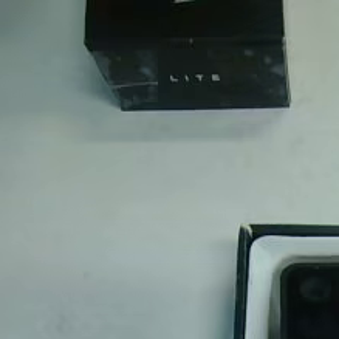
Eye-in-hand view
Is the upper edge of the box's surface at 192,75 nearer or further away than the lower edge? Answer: Nearer
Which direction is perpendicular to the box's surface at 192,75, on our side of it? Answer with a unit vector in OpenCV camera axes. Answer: (-0.06, 0.82, -0.56)
